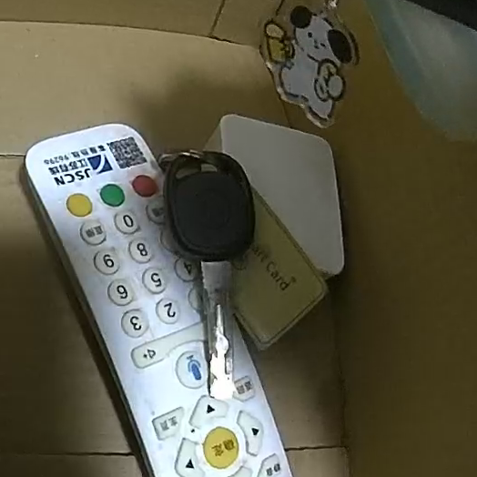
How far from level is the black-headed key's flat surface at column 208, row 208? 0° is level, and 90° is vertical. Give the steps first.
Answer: Normal (right, down, forward): (0.29, -0.15, -0.94)
Up: (0.34, -0.48, -0.81)
Result: 21 degrees
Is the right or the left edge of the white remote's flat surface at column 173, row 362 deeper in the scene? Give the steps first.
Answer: Normal (right, down, forward): (0.40, -0.39, -0.83)
Result: Right
